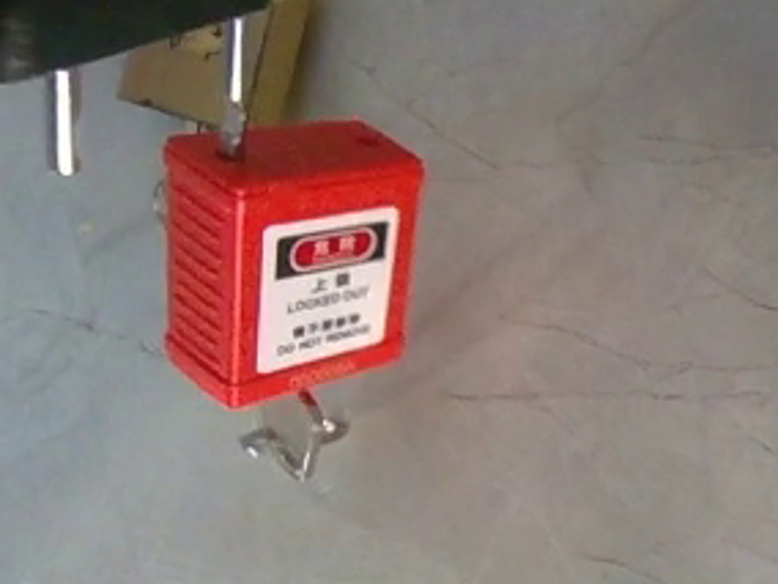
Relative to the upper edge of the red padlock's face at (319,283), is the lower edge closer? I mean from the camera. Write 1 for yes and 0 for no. 0
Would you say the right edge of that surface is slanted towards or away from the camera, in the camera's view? away from the camera
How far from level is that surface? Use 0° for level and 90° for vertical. 88 degrees
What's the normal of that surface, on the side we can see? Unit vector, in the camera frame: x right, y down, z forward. x=0.60, y=0.44, z=-0.66
